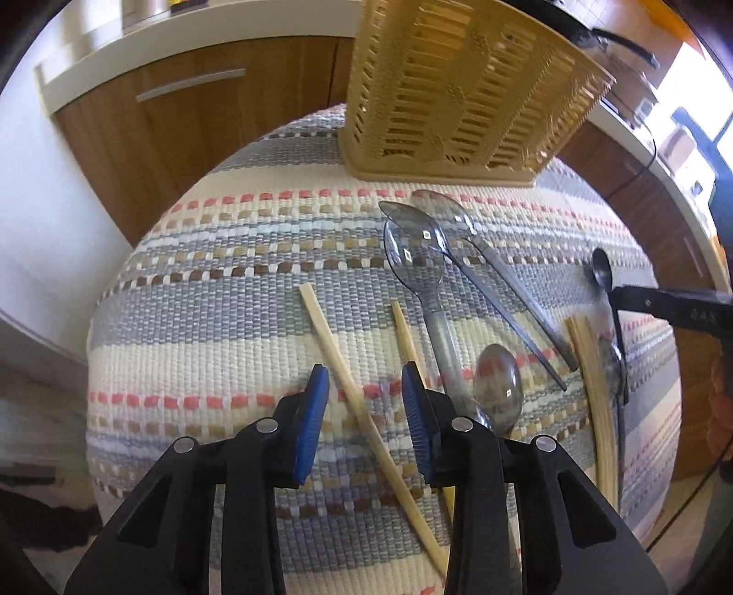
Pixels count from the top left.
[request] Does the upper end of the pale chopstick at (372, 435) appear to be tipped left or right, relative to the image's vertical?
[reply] Left
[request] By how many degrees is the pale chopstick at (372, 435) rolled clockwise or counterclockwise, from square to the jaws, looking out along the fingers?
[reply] 30 degrees counterclockwise
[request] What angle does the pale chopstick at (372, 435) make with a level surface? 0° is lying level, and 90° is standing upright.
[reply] 0 degrees
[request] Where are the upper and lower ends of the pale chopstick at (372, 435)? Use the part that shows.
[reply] (302, 283) and (451, 577)
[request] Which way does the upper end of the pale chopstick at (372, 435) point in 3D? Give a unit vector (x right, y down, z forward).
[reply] x=-0.43, y=-0.85, z=0.30
